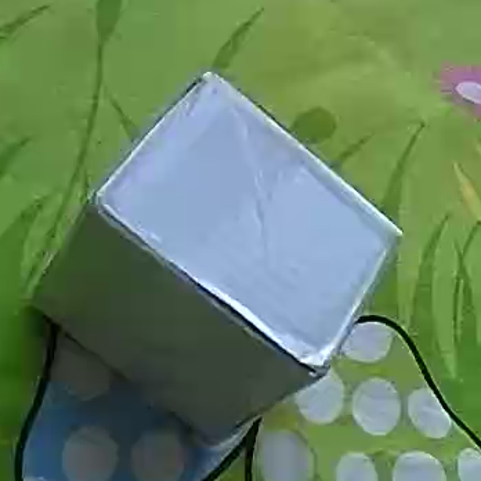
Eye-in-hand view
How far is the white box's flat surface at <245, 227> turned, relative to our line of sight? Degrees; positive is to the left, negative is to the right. -26
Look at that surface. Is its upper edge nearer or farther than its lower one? Farther.
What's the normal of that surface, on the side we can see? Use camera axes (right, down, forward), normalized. x=0.39, y=-0.41, z=-0.82
